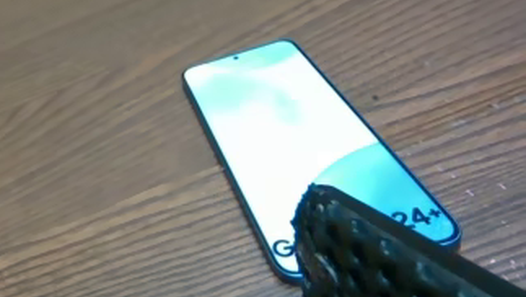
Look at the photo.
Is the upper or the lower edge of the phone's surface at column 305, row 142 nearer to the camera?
lower
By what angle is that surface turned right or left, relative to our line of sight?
left by 4 degrees
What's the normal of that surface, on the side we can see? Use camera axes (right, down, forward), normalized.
x=-0.09, y=-0.69, z=-0.72
